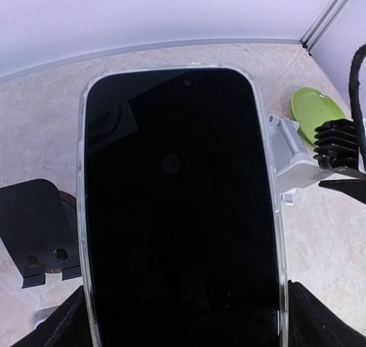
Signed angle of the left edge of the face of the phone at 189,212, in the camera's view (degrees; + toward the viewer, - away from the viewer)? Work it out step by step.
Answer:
Normal (right, down, forward): x=0.05, y=-0.18, z=-0.98
Result: 4
